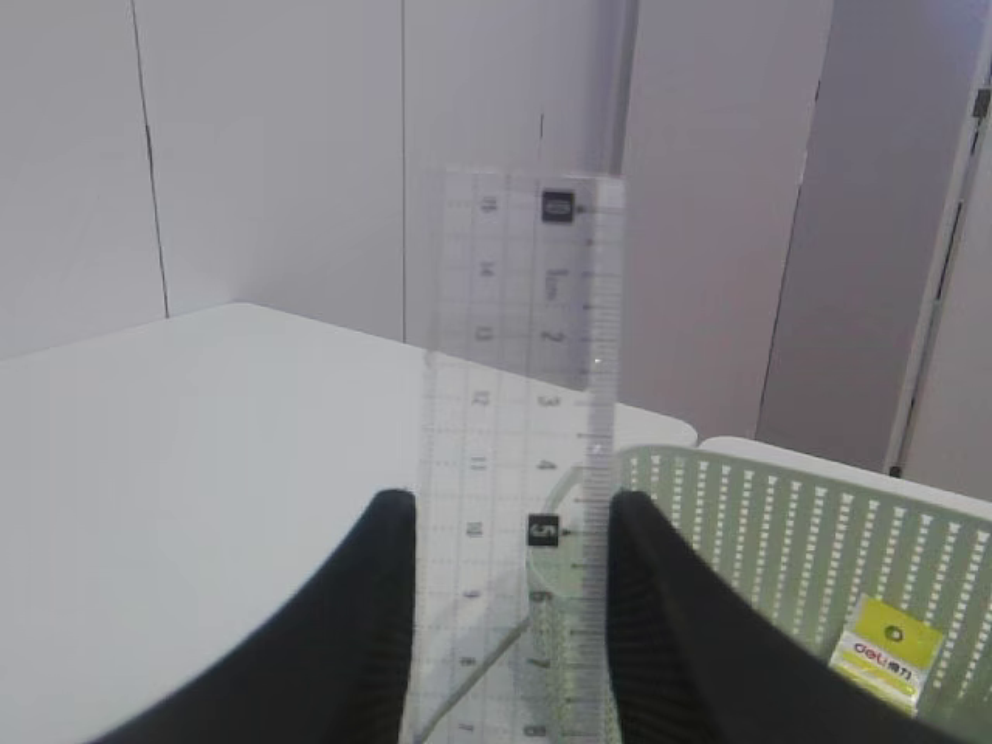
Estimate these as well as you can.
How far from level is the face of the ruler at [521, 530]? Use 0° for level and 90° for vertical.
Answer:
69 deg.
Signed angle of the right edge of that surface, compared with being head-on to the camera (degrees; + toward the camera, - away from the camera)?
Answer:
0
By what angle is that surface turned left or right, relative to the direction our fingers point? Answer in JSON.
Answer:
{"direction": "left", "degrees": 2}
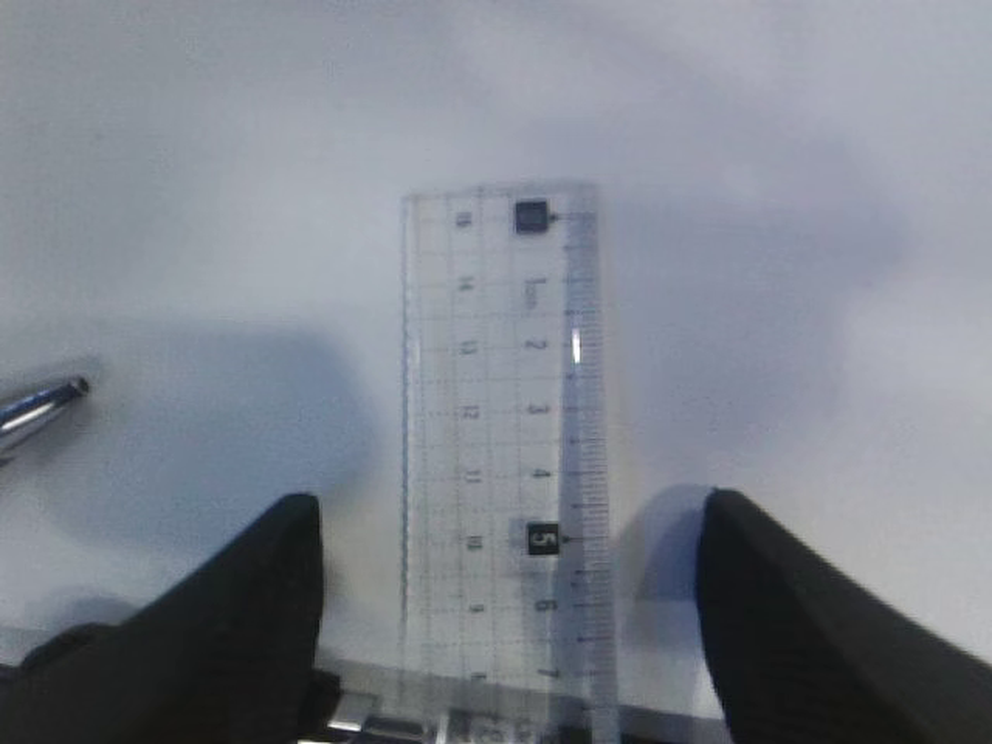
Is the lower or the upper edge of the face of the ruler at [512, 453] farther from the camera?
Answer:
Lower.
